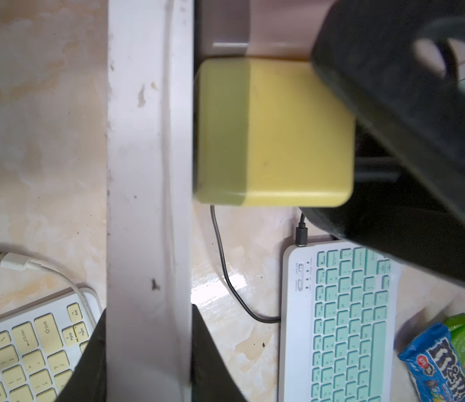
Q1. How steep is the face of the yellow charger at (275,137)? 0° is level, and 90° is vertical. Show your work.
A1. Normal (right, down, forward): [0.39, 0.06, -0.92]
Up: [0.53, 0.08, -0.84]
Result: 9°

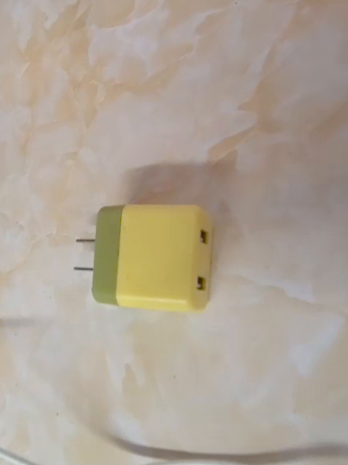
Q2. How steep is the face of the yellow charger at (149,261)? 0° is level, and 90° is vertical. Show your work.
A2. Normal (right, down, forward): [-0.30, -0.14, -0.94]
Up: [-0.35, -0.16, -0.93]
Result: 3°

